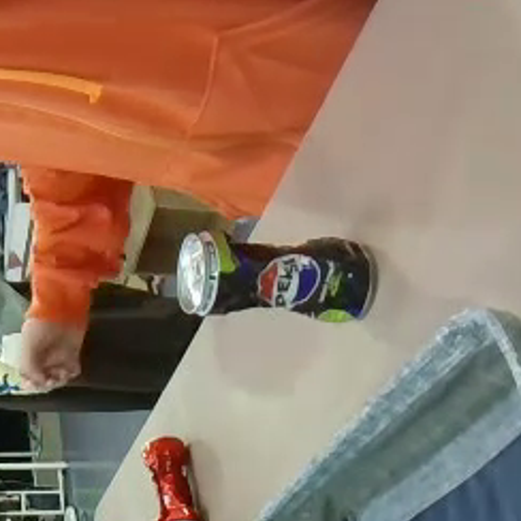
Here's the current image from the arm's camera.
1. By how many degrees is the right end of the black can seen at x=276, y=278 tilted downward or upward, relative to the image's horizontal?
2° down
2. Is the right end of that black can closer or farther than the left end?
Farther
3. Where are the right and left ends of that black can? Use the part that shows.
x=374, y=283 and x=178, y=275
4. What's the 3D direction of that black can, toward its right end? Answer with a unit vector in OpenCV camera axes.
x=0.89, y=0.03, z=0.45
